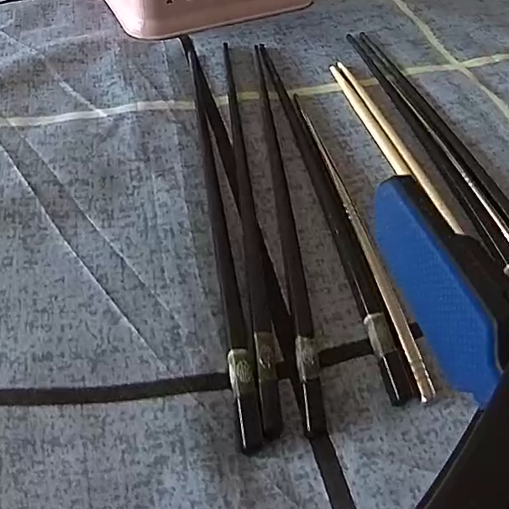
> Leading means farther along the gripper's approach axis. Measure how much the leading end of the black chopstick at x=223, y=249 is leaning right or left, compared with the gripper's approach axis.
2° left
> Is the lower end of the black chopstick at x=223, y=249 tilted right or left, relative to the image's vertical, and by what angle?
9° right
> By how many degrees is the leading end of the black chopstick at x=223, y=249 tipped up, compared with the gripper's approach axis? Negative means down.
13
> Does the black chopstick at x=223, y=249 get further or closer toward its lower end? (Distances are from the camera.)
closer
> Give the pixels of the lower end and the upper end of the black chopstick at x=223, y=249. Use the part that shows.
x=253, y=453 and x=189, y=41
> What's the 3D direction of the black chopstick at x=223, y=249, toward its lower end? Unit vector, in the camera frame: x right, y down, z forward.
x=0.17, y=0.80, z=-0.58
